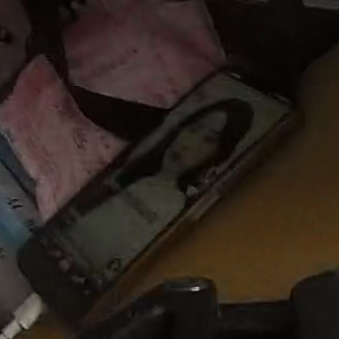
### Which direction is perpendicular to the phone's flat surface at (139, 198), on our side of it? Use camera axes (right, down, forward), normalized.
[-0.38, -0.58, -0.72]

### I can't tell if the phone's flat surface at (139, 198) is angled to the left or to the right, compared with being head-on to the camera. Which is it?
left

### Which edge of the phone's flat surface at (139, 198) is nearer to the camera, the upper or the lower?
lower

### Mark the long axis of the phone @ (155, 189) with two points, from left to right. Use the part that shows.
(43, 302) and (274, 79)

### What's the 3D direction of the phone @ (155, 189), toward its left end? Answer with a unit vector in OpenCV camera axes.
[-0.74, 0.66, -0.14]

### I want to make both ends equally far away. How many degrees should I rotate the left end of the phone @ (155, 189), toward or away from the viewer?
turn it away from the viewer by 6°

